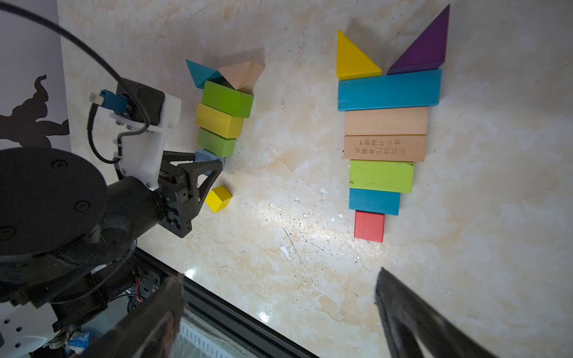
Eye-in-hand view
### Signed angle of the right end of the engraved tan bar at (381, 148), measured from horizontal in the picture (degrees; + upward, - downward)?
-2

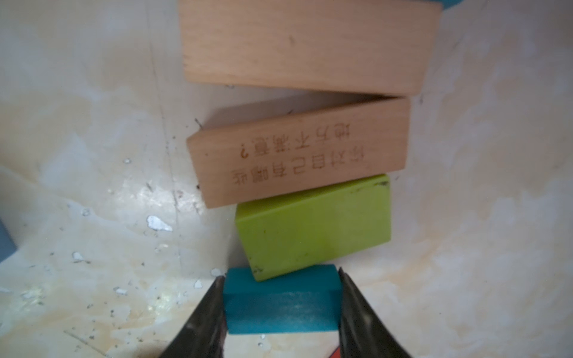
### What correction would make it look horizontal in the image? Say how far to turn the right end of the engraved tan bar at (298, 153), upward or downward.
Turn it 12° downward.

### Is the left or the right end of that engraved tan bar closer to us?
The left end.

